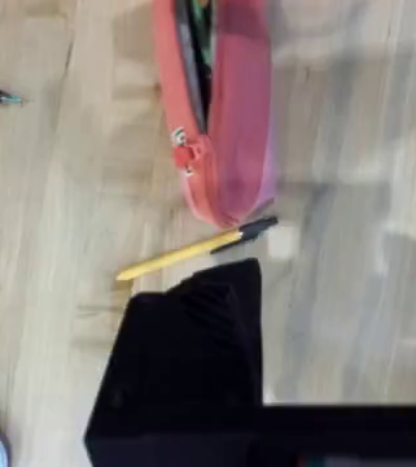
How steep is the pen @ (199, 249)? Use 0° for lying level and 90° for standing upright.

1°

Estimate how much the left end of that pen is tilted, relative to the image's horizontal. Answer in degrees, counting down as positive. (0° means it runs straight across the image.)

19

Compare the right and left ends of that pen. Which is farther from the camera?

left

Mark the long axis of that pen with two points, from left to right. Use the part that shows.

(115, 277) and (278, 222)

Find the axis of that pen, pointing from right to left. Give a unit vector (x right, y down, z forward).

[-0.94, 0.32, 0.12]

